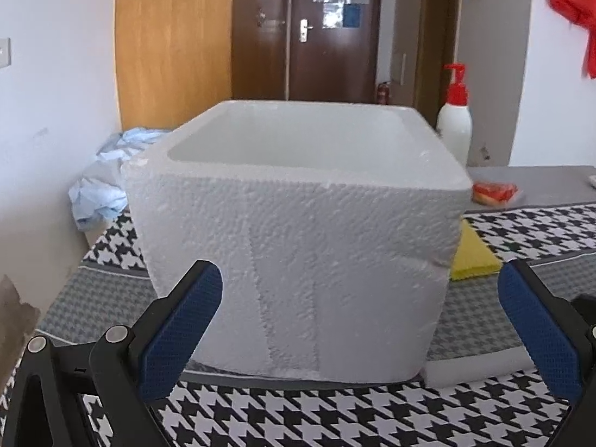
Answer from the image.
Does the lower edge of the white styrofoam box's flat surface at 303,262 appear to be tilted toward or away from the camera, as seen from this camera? away
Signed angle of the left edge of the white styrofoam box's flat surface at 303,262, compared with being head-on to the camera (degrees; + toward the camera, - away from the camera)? -8
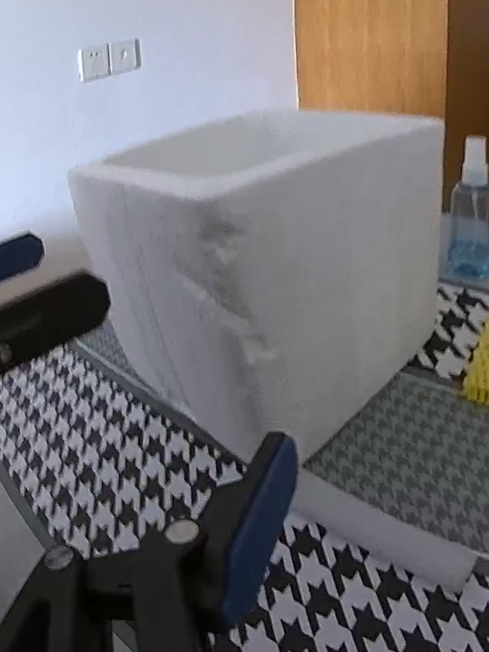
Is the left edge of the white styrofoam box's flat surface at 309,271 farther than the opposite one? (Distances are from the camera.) no
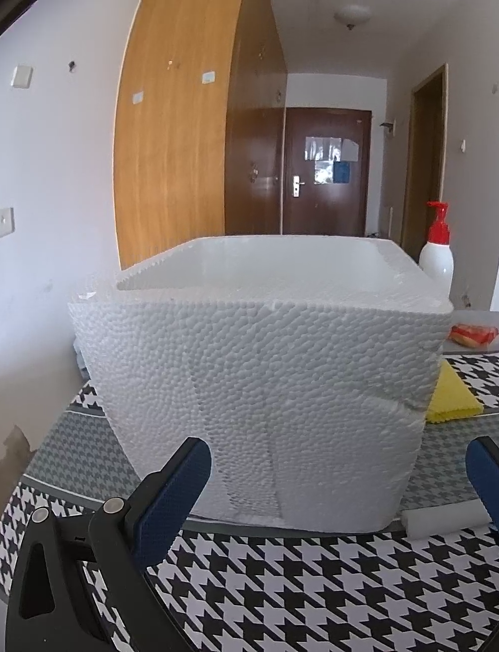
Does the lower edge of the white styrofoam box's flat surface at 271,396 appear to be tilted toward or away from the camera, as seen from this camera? away
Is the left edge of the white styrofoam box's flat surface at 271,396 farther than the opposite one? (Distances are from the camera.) yes
